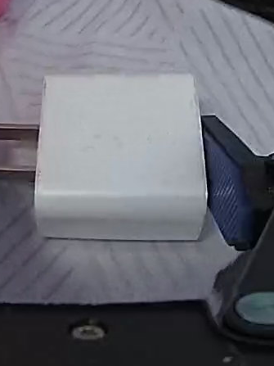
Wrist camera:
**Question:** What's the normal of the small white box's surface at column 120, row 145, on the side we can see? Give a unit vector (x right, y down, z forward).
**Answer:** [-0.01, -0.49, -0.87]

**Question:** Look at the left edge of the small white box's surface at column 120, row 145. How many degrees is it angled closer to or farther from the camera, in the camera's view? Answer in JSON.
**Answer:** {"direction": "farther", "degrees": 2}

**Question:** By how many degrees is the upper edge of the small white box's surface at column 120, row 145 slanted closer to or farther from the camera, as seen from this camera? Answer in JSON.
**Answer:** {"direction": "farther", "degrees": 33}

